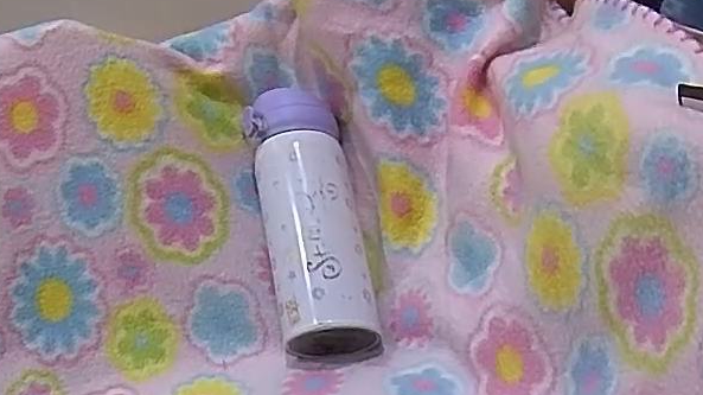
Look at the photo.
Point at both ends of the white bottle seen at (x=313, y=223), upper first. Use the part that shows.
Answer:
(x=284, y=87) and (x=337, y=361)
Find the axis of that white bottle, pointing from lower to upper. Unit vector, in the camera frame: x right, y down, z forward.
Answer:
(-0.15, -0.85, 0.50)
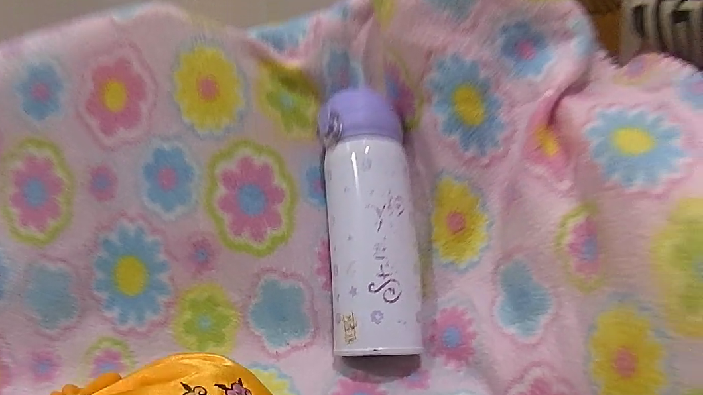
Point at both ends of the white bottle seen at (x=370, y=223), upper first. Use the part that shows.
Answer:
(x=350, y=87) and (x=380, y=360)
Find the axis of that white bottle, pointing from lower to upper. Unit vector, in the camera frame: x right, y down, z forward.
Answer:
(-0.09, -0.93, 0.36)
